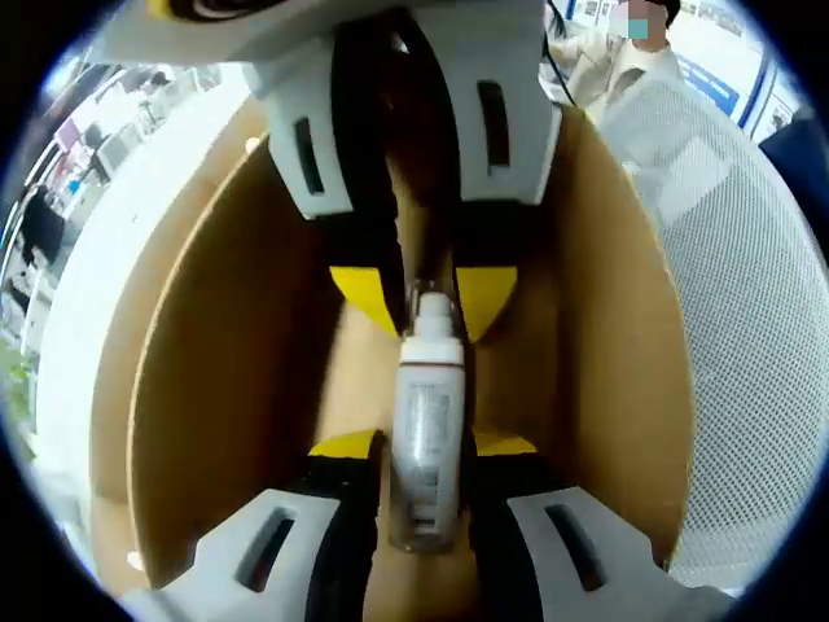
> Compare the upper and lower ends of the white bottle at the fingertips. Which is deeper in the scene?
the upper end
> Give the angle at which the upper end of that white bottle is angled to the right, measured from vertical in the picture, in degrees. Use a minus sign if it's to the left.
3
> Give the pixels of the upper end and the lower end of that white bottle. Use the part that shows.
(434, 292) and (423, 552)
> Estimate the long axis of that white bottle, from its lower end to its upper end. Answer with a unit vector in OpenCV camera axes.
x=0.07, y=-0.86, z=0.51
